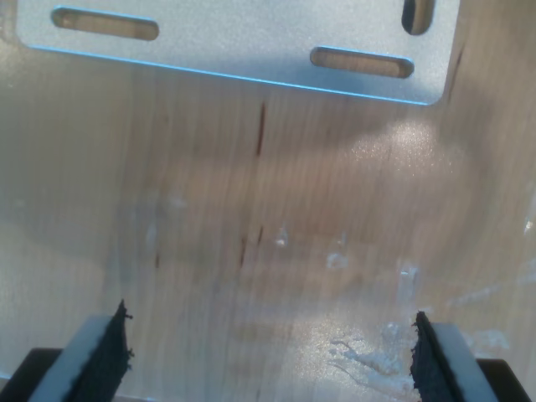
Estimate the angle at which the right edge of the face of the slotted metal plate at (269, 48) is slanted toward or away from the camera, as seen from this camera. Away by 1°
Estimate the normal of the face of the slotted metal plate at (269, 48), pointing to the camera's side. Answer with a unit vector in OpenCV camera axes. (0.01, 0.21, -0.98)
